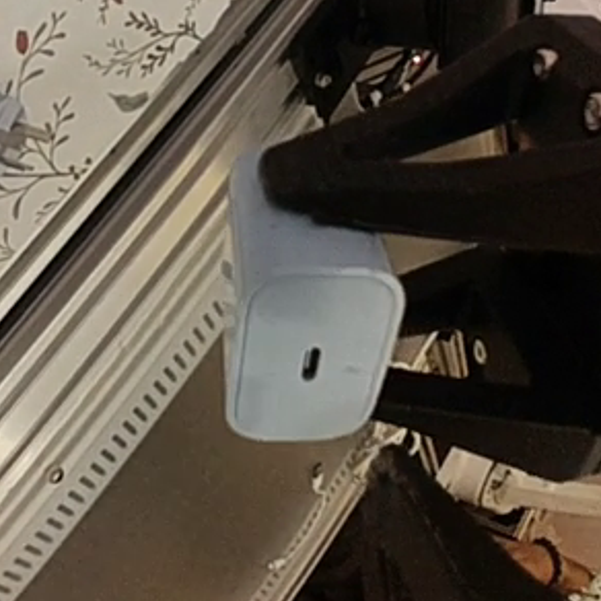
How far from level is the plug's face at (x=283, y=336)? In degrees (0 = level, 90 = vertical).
46°.
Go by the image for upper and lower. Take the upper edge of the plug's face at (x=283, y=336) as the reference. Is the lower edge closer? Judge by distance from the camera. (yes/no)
No.
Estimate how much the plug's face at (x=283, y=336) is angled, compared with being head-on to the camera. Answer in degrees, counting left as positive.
-11
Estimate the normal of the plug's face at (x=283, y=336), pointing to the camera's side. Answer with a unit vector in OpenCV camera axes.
[0.16, 0.63, -0.76]
